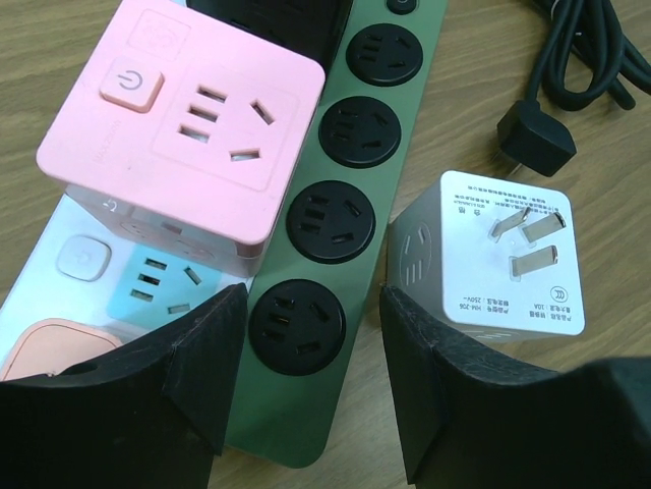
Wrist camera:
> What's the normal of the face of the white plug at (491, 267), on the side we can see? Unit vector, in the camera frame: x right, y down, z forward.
[0.20, -0.26, -0.95]
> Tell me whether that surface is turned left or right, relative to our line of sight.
Right
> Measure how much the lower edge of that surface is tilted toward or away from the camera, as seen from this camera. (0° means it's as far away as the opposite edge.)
Toward the camera by 14 degrees
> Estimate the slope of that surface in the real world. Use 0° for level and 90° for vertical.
2 degrees
